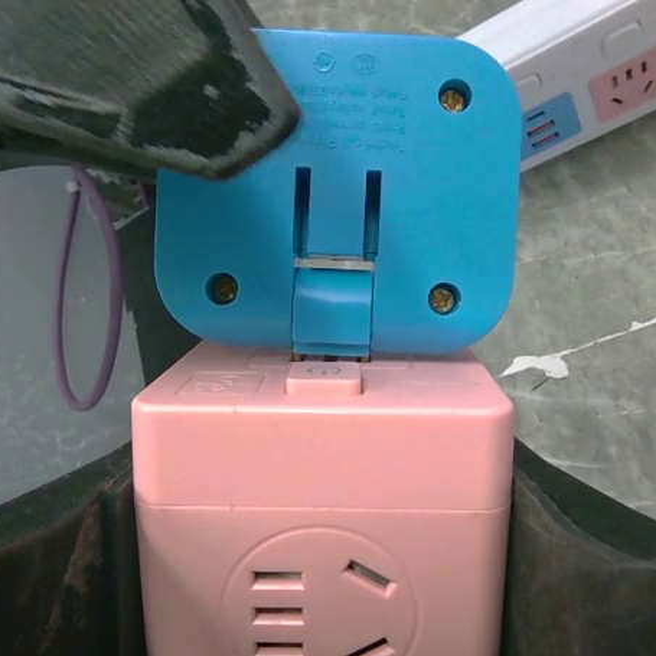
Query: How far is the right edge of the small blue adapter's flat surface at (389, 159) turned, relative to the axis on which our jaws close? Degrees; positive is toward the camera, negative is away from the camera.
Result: 5
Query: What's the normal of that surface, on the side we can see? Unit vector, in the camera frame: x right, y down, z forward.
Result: x=-0.14, y=0.04, z=-0.99
